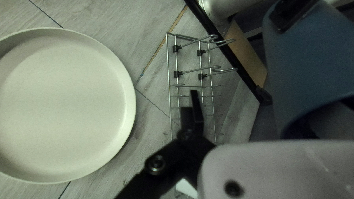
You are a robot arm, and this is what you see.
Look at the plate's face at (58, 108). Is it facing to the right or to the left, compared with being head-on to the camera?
right

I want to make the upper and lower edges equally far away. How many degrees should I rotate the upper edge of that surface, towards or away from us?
turn it towards us by 2 deg

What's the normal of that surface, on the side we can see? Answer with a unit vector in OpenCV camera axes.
[0.64, -0.08, -0.77]

